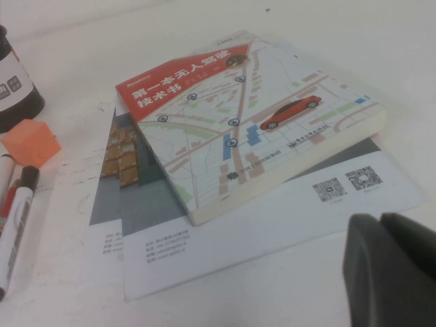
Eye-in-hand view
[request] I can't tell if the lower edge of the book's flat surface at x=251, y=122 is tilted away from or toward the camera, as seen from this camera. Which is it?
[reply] Toward.
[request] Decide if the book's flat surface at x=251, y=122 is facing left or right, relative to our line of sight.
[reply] Left.
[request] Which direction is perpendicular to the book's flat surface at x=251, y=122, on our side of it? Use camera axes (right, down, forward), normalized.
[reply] (-0.21, -0.78, -0.59)
